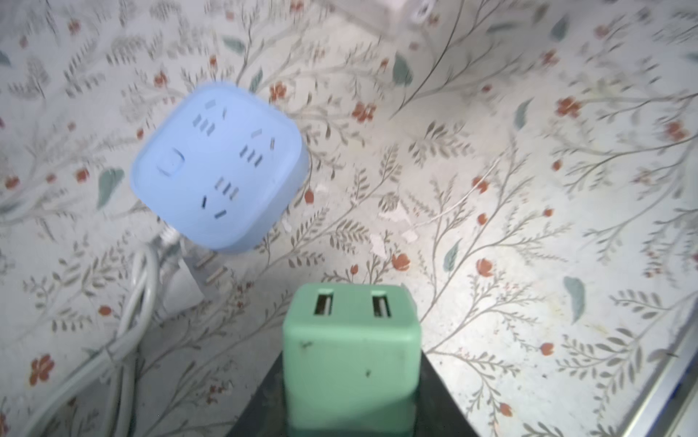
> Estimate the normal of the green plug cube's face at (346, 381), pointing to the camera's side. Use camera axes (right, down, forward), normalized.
(-0.03, 0.22, -0.98)
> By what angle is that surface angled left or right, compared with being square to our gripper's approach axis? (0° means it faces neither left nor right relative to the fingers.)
2 degrees left
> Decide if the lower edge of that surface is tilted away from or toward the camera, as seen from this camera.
Away from the camera
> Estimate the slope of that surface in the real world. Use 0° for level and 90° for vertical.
28 degrees
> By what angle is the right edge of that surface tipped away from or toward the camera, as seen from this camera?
3 degrees toward the camera
